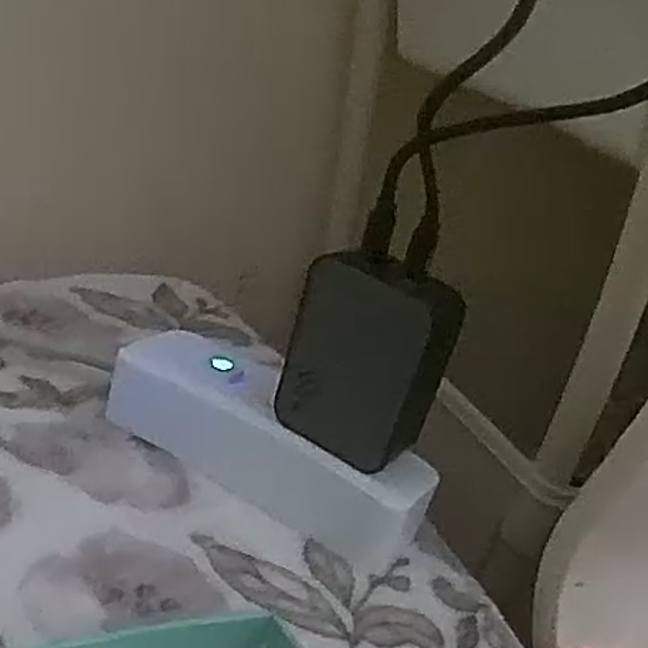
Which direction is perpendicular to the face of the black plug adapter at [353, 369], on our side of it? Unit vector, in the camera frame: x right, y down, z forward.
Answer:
(-0.37, 0.22, -0.90)
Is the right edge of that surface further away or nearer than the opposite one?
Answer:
Nearer.
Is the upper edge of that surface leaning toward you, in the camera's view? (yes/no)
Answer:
Yes.
